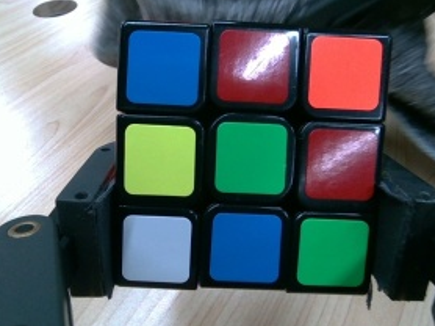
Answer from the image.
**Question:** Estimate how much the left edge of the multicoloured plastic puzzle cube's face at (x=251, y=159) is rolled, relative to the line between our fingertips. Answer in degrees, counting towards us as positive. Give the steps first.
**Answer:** Normal (right, down, forward): x=0.03, y=0.08, z=-1.00
Line between the fingertips: x=1.00, y=0.00, z=0.06
Result: -2

